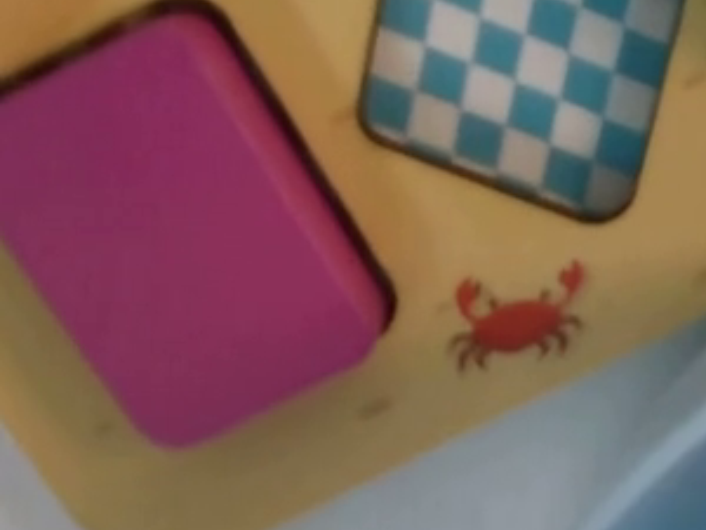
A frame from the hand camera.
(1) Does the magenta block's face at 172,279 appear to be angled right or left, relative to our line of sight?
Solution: left
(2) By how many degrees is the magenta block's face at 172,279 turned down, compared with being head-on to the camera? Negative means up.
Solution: 16
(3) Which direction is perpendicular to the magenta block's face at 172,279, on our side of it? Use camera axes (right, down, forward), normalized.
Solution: (-0.20, 0.25, -0.95)
